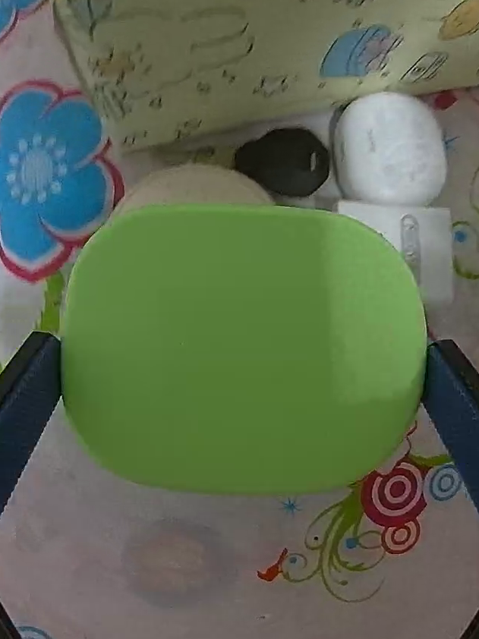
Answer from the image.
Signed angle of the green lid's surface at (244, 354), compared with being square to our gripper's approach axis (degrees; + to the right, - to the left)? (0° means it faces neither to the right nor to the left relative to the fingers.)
-2
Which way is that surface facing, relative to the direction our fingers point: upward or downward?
Up
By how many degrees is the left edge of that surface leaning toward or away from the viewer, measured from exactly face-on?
0°
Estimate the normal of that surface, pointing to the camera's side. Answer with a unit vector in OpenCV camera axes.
x=-0.02, y=-0.04, z=-1.00
